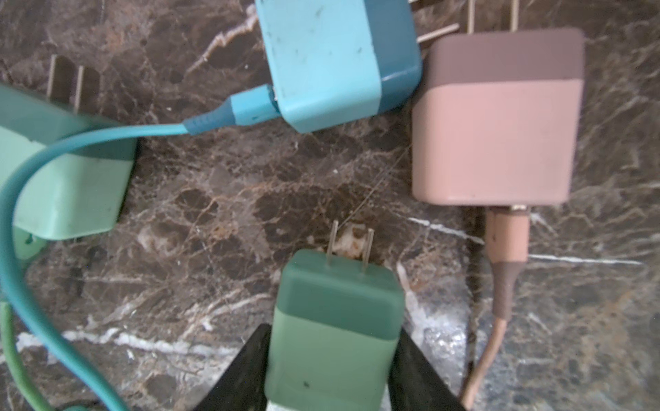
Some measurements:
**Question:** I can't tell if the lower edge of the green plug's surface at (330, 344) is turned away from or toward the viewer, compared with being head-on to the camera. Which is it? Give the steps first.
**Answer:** Normal (right, down, forward): x=-0.05, y=0.08, z=-1.00
Result: away

